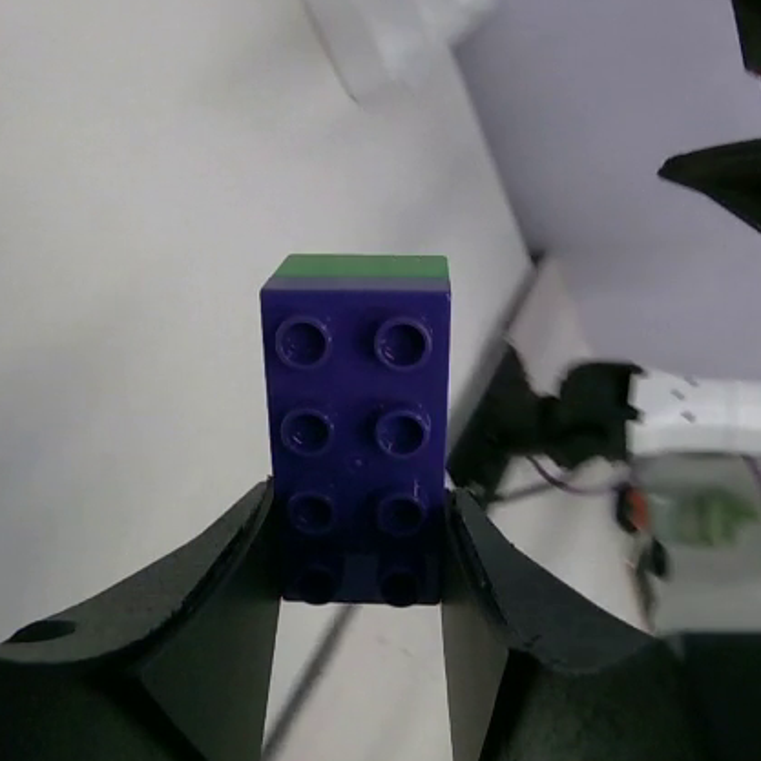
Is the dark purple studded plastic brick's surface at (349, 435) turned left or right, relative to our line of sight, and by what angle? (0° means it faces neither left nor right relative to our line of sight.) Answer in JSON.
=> {"direction": "left", "degrees": 5}
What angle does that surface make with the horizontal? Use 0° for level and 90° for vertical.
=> 61 deg
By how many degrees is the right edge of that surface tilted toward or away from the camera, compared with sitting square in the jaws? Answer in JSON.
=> {"direction": "toward", "degrees": 1}
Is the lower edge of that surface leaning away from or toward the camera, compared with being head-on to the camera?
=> Away
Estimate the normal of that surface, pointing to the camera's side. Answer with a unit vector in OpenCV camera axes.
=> [-0.04, 0.32, -0.95]
